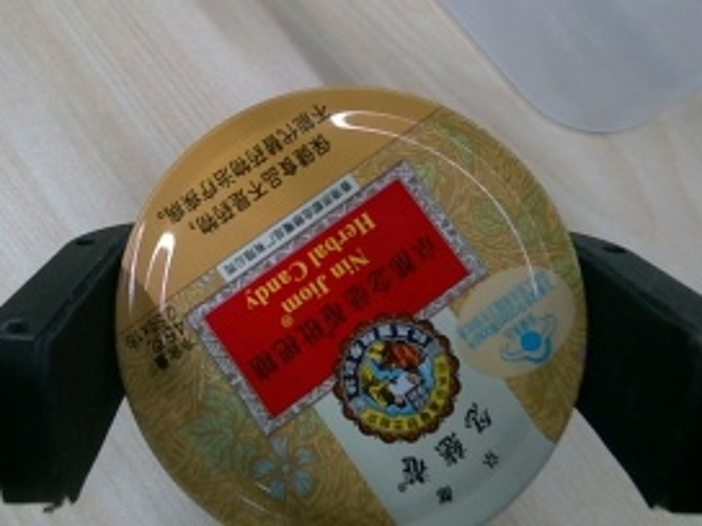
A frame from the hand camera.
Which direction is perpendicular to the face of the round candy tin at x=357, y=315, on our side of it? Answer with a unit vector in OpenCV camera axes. [0.12, -0.06, -0.99]
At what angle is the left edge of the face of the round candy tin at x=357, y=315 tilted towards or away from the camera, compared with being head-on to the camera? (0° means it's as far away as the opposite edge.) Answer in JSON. {"direction": "towards", "degrees": 7}
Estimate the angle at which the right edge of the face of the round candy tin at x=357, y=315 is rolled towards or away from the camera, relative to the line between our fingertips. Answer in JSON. {"direction": "towards", "degrees": 1}
